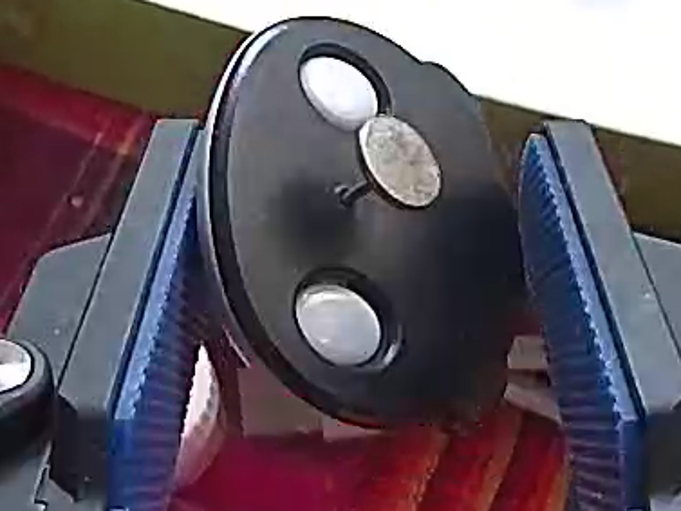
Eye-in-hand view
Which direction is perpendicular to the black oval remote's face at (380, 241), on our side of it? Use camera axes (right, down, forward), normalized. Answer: x=0.45, y=-0.28, z=-0.85
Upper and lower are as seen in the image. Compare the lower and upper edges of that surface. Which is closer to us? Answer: lower
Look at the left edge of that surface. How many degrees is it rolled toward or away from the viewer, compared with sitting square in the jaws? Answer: 27° toward
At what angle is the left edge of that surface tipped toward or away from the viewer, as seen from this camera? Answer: 30° toward
